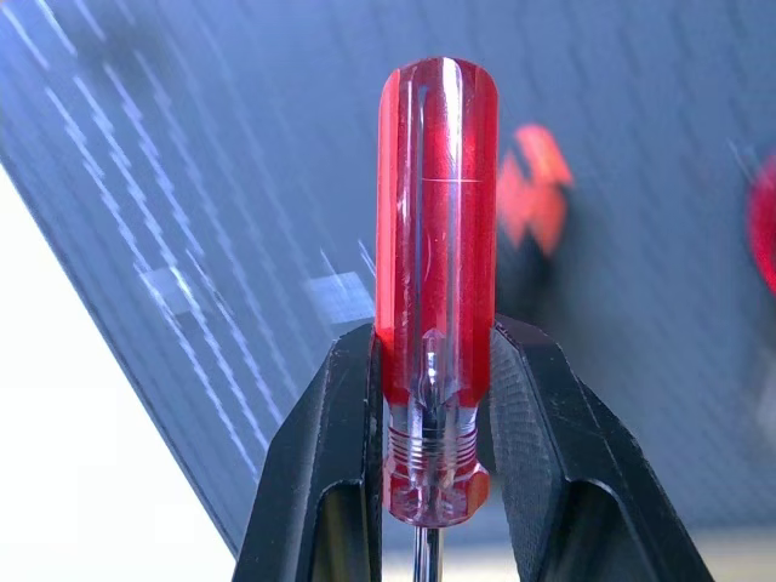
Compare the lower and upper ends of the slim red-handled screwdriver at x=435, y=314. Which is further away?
the lower end
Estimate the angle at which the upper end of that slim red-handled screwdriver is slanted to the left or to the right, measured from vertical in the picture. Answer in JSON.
{"direction": "right", "degrees": 1}
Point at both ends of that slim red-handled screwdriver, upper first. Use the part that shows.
x=436, y=58 and x=431, y=581
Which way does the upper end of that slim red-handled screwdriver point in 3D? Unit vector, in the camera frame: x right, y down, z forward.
[0.00, -1.00, -0.09]
